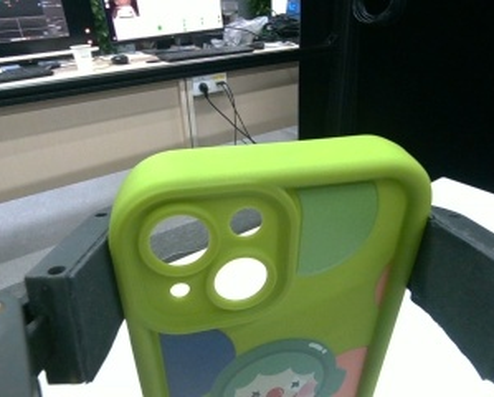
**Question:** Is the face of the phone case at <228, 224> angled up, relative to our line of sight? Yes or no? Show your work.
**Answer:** Normal (right, down, forward): [0.19, 0.40, -0.90]
Result: No.

